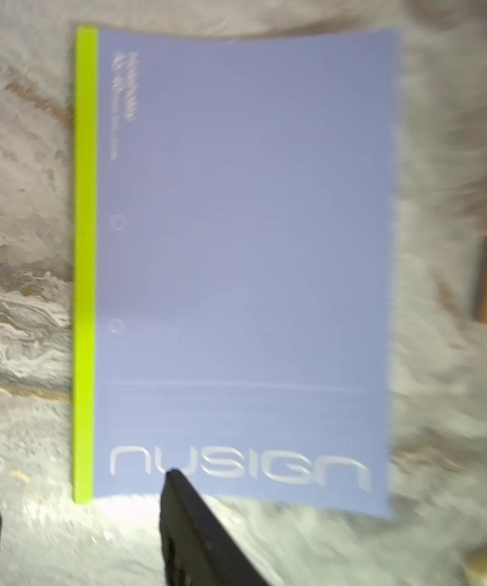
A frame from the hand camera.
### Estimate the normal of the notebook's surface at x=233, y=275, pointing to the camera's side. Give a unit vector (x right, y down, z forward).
x=0.53, y=0.04, z=-0.84

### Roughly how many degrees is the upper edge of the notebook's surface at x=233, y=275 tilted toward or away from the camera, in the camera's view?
0 degrees

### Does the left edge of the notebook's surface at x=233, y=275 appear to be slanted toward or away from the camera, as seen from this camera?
toward

